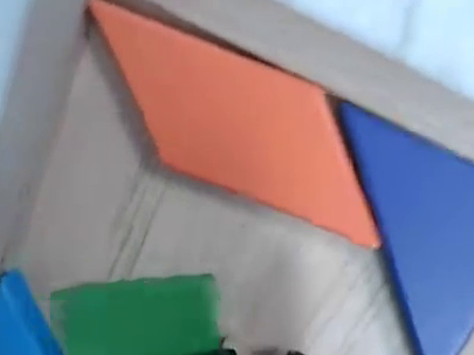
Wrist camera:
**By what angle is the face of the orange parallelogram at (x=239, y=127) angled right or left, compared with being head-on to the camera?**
Left by 8°.

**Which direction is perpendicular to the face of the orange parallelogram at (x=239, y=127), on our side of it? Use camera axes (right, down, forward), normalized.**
[-0.14, 0.19, -0.97]

